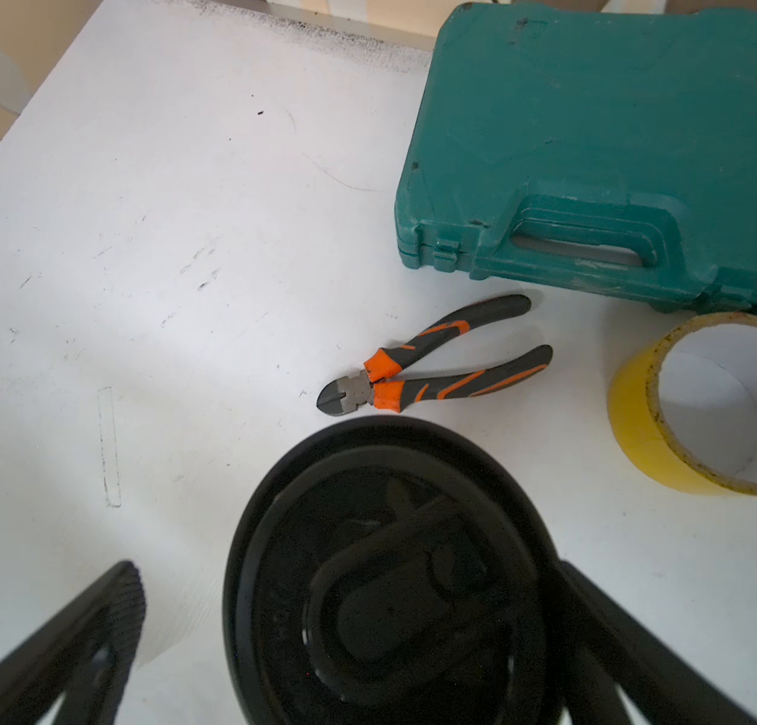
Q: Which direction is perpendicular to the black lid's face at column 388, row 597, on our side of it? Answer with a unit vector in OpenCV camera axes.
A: (-0.08, -0.29, -0.96)
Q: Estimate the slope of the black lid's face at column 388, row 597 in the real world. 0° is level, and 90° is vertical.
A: 0 degrees
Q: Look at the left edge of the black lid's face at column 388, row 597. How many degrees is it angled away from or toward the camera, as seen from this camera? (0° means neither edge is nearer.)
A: 4 degrees away
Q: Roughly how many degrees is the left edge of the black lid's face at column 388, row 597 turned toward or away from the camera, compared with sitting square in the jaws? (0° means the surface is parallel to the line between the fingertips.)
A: 10 degrees away
